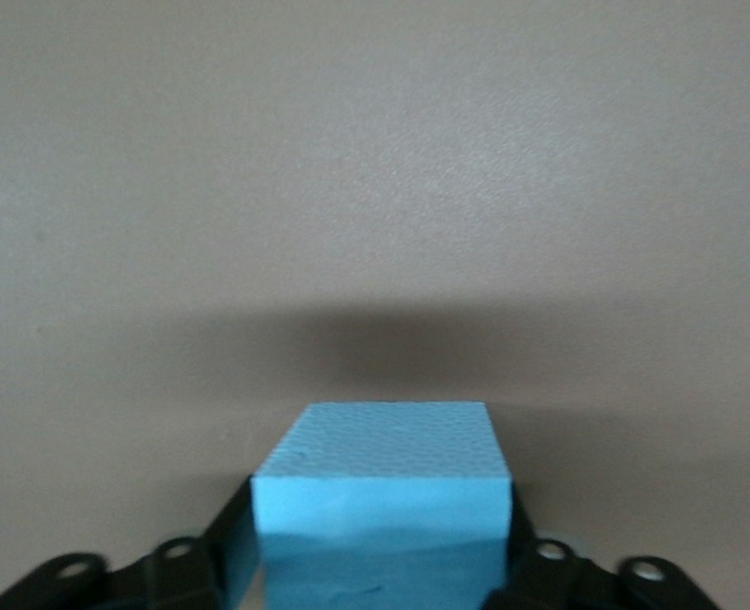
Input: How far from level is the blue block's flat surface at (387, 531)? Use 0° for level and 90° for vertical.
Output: 4°
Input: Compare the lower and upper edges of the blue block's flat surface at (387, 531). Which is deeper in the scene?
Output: Lower
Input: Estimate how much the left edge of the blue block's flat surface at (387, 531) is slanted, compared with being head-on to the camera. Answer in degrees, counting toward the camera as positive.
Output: -1
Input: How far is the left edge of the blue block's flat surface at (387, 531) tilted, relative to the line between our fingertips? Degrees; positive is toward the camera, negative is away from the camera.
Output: 2
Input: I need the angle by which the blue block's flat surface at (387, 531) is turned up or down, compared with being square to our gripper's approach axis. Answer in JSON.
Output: {"direction": "down", "degrees": 2}
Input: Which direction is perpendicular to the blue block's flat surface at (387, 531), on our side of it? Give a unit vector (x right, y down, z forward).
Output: [-0.05, 0.12, -0.99]
